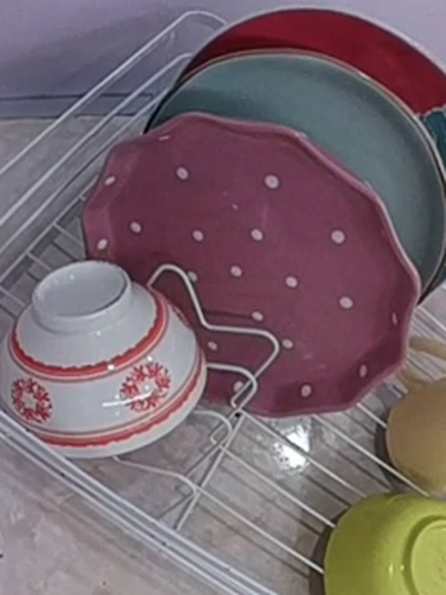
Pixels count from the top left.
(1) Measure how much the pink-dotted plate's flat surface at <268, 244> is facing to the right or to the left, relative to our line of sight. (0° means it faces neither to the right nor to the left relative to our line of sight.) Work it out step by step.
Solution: Normal (right, down, forward): [-0.38, 0.56, -0.74]
Result: 22° to the left.
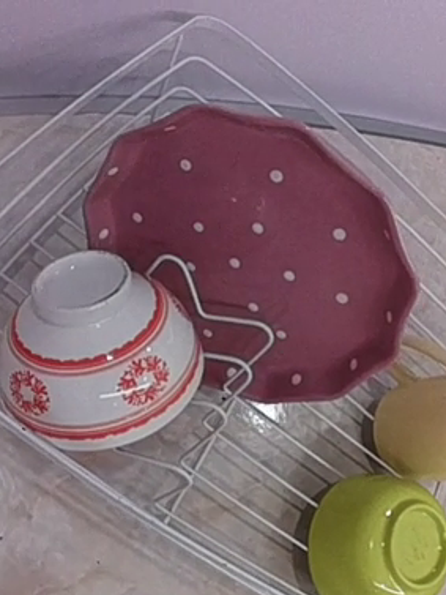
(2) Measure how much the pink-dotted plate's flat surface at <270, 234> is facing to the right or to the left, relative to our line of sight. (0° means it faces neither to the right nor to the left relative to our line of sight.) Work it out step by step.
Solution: Normal (right, down, forward): [-0.39, 0.56, -0.73]
Result: 22° to the left.
